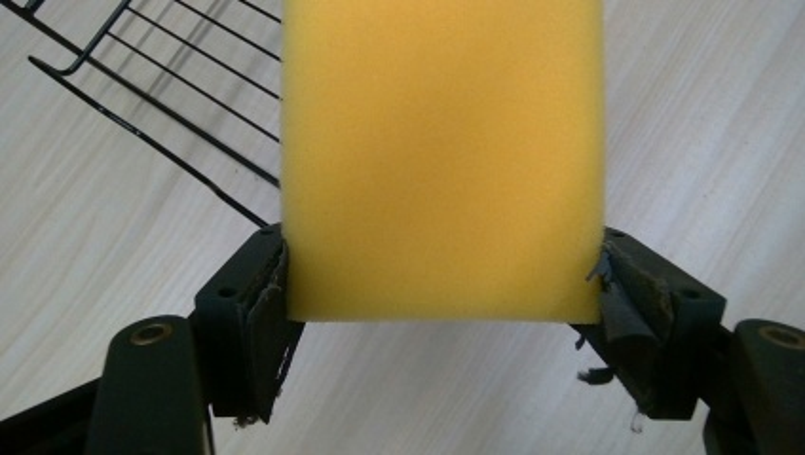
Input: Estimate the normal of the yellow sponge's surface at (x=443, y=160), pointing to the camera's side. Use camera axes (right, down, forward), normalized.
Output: [-0.02, 0.02, -1.00]
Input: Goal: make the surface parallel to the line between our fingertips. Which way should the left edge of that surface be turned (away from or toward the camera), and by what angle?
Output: Turn it 1° toward the camera.
